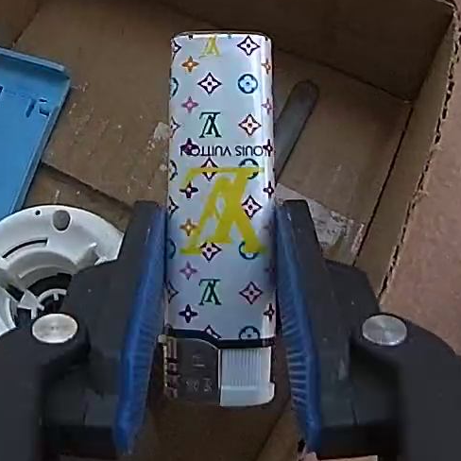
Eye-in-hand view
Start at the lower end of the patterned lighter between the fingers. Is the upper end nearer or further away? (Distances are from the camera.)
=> Further away
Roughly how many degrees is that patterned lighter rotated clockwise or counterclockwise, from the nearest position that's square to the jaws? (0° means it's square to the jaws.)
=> CW by 3°
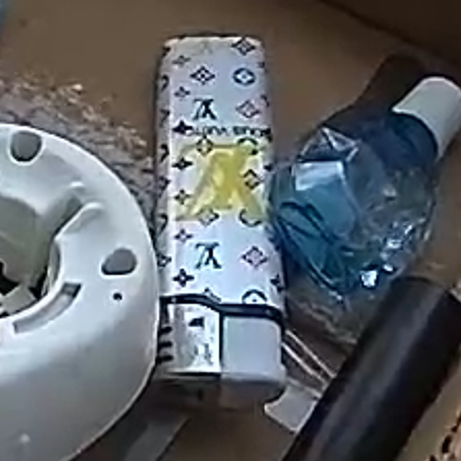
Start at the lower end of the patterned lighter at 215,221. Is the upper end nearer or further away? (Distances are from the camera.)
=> Further away
